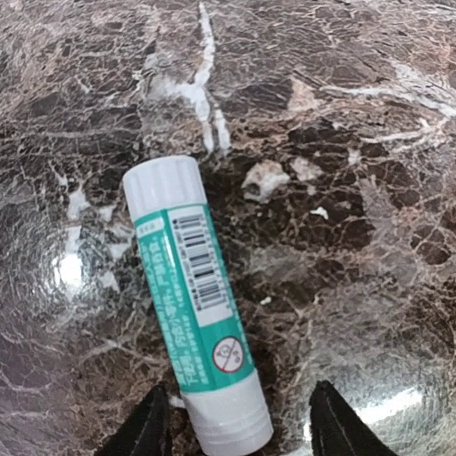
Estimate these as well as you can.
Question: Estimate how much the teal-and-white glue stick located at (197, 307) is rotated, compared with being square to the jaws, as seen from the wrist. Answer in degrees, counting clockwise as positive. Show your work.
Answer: Ends: upper (156, 158); lower (246, 454)
Axis, lower to upper (right, down, forward): (-0.28, -0.96, 0.08)
Fingers: (0.02, -0.43, 0.90)
Result: -18

